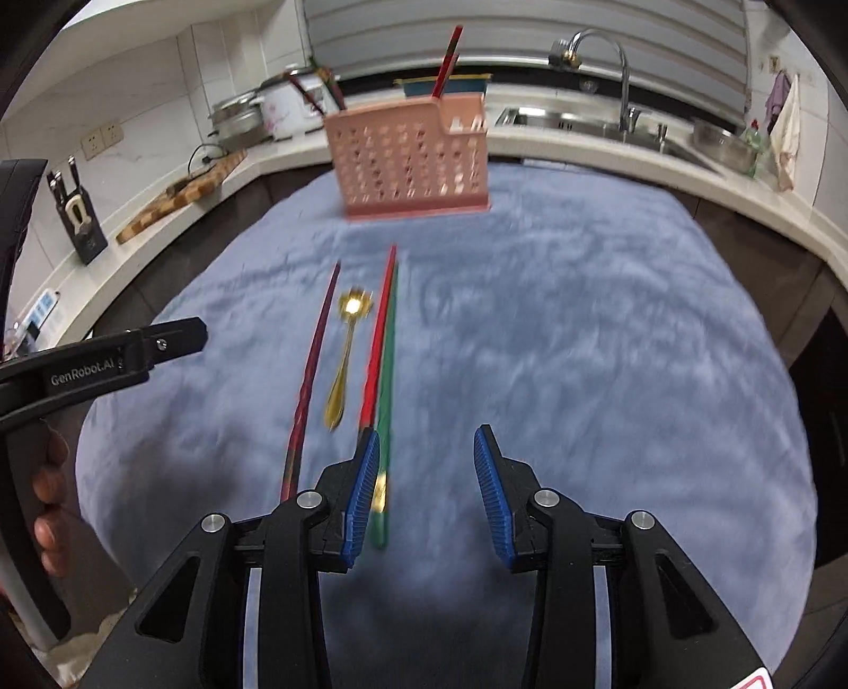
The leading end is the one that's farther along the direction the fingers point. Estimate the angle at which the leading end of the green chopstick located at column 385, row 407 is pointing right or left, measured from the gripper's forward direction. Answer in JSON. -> {"direction": "left", "degrees": 2}
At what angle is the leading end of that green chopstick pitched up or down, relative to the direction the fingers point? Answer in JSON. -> {"direction": "up", "degrees": 34}
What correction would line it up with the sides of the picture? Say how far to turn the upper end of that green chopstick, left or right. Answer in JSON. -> {"turn": "left", "degrees": 3}
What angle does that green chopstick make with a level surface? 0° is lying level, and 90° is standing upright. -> 1 degree
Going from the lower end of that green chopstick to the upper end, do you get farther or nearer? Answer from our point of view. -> farther
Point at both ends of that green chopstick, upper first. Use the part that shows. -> column 395, row 264 and column 380, row 549
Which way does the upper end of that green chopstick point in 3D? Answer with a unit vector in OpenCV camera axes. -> x=-0.02, y=-0.73, z=0.69
